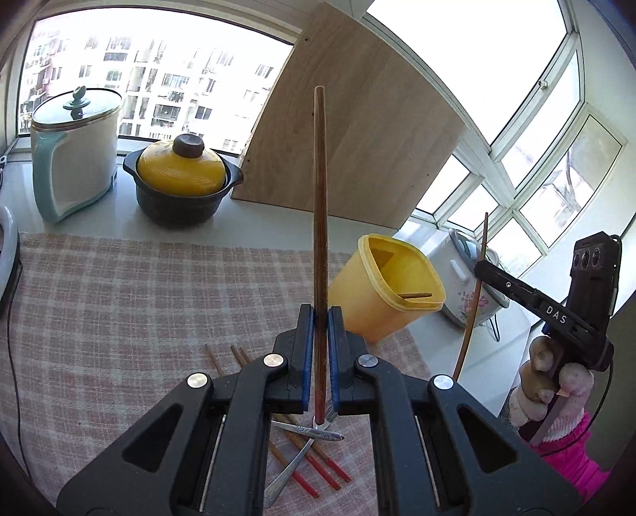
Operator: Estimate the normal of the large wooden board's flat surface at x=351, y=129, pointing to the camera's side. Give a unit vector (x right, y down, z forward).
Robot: [0.41, 0.70, -0.59]
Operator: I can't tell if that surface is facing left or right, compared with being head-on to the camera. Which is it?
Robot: Right
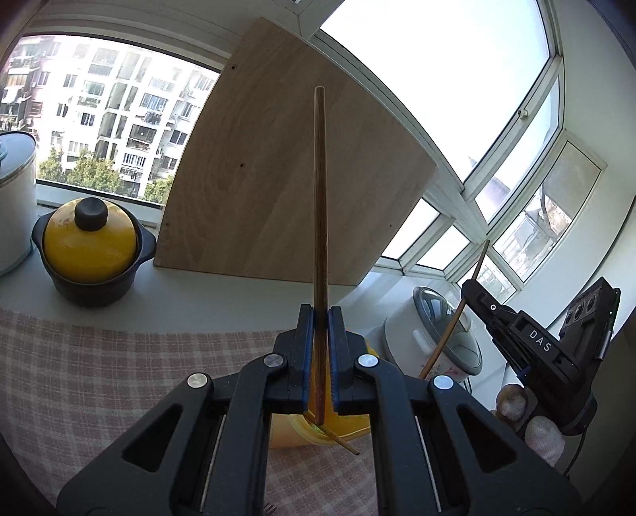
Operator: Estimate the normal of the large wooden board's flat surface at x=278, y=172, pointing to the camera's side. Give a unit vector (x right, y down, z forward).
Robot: [0.48, 0.62, -0.62]
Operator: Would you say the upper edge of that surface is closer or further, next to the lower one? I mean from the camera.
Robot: Closer
